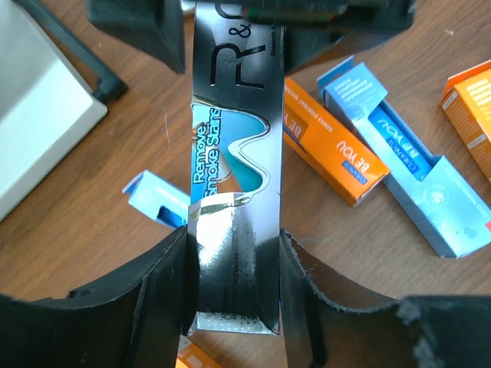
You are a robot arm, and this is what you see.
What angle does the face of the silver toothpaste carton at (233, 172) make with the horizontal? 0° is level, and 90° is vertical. 14°.
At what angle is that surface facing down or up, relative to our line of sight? Up by 10°.
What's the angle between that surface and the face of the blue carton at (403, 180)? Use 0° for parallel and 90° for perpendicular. 14°.
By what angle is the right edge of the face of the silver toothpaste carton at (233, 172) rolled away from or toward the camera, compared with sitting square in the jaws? Toward by 1°.
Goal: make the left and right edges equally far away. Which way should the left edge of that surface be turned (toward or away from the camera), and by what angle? Turn it toward the camera by 3°.
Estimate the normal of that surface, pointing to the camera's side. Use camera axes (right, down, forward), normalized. [-0.02, -0.13, -0.99]
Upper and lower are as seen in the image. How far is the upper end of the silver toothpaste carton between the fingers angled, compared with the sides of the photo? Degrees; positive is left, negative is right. -1
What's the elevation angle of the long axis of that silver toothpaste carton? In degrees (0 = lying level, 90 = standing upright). 4°.
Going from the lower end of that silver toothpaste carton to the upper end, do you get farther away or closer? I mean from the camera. Farther away.
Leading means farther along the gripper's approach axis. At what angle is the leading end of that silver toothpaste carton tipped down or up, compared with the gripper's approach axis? Up by 35°.
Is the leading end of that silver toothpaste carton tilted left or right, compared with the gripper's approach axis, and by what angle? 0°.
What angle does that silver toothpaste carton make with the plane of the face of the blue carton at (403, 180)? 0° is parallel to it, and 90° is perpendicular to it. 4°.
